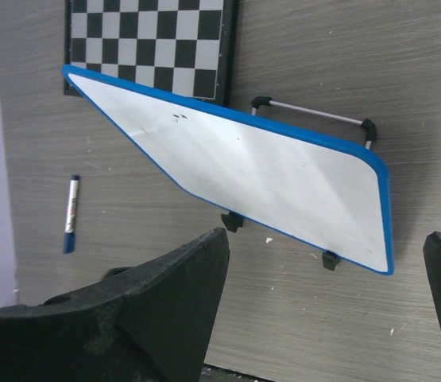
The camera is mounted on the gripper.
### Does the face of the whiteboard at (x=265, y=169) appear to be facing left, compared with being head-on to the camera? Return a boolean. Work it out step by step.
Normal (right, down, forward): [-0.54, 0.80, -0.25]
Result: true

